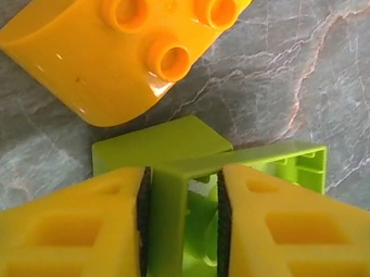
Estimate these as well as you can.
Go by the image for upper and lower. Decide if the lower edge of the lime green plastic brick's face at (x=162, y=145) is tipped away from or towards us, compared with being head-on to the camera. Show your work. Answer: Normal (right, down, forward): [-0.02, -0.88, -0.47]
Result: Towards us.
